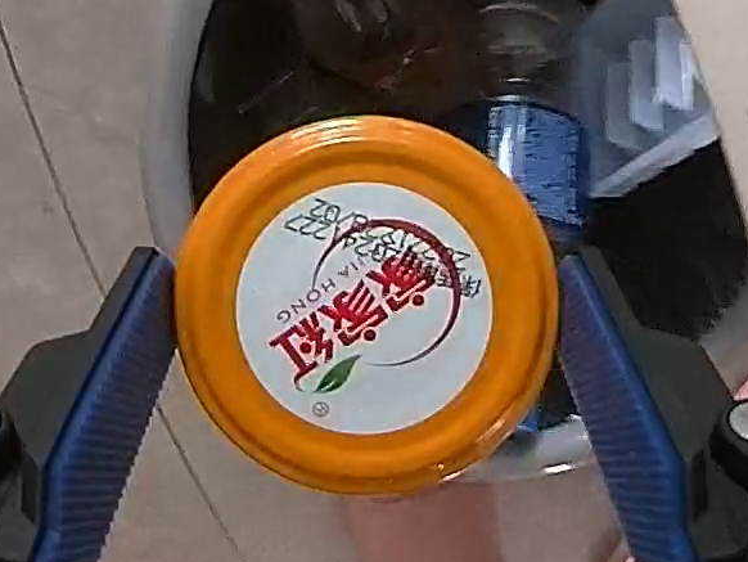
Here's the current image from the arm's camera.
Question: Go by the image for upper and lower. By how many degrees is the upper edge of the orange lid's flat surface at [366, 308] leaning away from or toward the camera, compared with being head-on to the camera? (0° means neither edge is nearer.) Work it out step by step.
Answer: Normal (right, down, forward): (0.04, 0.05, -1.00)
Result: 5° toward

